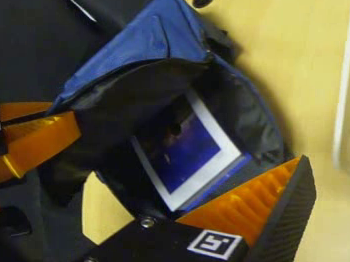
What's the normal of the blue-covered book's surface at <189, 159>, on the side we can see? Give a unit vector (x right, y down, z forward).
x=-0.63, y=-0.24, z=-0.74
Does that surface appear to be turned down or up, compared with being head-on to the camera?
Up.
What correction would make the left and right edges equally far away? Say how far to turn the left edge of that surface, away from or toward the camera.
Turn it toward the camera by 38 degrees.
